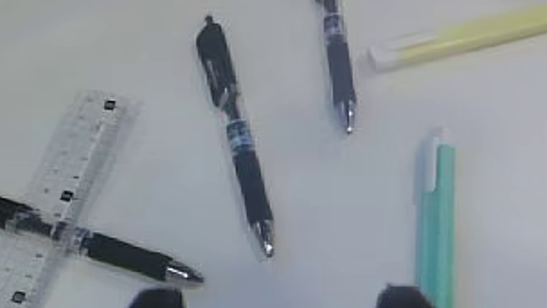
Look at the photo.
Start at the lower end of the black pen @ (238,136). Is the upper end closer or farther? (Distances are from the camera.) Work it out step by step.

Ends: upper (205,17); lower (272,256)
Axis, lower to upper (right, down, forward): x=-0.25, y=-0.81, z=0.53
Result: Farther.

